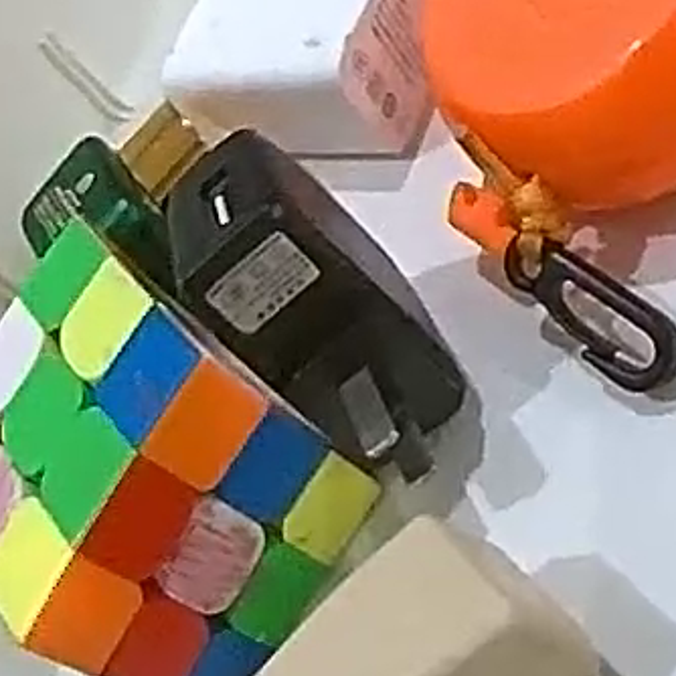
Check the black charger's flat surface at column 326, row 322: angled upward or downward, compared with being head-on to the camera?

Down

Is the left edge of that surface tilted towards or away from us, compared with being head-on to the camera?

Towards

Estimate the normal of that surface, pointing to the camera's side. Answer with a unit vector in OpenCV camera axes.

[0.17, 0.59, -0.79]

